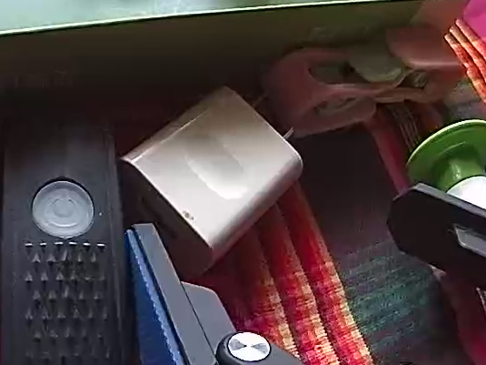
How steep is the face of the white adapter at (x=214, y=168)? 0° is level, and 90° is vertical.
1 degree
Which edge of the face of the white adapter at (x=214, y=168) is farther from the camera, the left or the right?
right
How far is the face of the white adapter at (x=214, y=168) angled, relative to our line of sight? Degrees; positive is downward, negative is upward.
-33
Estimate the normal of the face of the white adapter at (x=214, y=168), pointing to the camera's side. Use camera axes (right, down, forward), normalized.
[0.40, -0.49, -0.77]
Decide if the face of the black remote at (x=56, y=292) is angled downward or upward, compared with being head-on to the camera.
up
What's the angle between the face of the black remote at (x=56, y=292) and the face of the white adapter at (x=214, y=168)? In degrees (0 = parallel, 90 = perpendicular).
2 degrees
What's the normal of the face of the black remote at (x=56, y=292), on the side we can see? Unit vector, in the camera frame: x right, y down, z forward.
[0.36, -0.49, -0.79]
